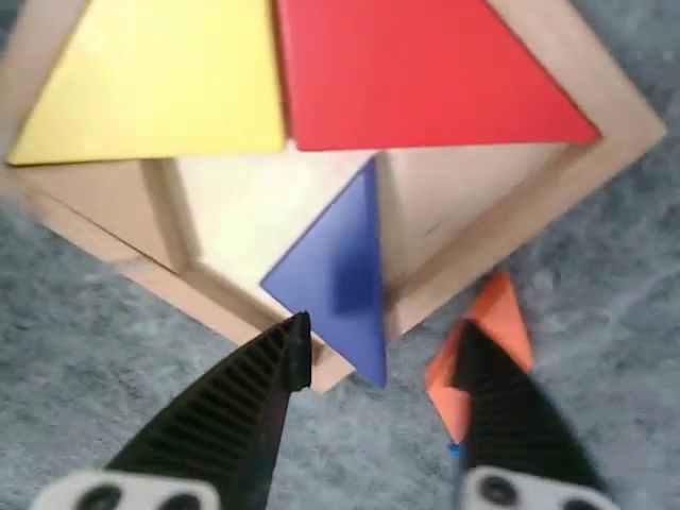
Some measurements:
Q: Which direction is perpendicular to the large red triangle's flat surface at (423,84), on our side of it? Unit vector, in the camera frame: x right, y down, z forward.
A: (-0.05, 0.52, -0.85)
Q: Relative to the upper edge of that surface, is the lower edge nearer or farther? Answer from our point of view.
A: farther
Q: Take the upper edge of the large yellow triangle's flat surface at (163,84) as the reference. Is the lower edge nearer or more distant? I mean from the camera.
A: more distant
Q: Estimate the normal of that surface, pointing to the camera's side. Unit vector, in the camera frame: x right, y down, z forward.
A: (-0.06, 0.52, -0.85)
